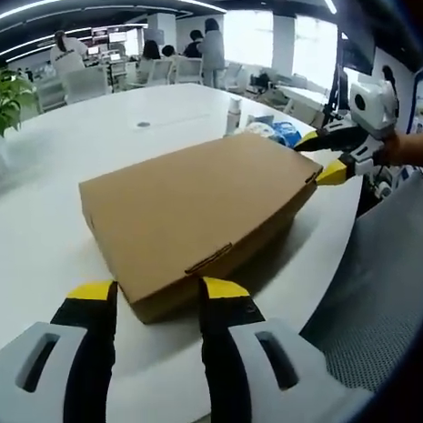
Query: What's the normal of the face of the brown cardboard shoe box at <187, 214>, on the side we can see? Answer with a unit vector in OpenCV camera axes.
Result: x=0.12, y=-0.71, z=-0.69
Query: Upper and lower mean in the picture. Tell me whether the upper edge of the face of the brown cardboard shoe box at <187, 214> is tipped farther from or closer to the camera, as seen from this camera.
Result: farther from the camera
